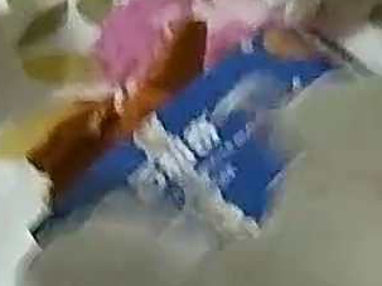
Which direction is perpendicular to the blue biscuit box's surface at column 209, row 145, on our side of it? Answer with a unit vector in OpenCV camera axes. x=-0.36, y=-0.54, z=-0.76
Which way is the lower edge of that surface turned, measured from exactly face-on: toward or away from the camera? Toward.
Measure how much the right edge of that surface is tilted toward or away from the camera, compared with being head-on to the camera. 24 deg toward.
